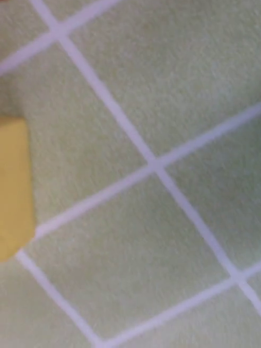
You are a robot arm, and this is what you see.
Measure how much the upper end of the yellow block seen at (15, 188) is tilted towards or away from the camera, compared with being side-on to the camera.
19° towards.
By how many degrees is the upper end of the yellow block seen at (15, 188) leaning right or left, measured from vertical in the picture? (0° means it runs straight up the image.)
2° left.
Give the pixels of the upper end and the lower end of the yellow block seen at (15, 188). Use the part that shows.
(13, 117) and (17, 259)
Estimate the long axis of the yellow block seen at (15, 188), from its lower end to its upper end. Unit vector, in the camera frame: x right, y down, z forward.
[0.02, -0.95, -0.30]
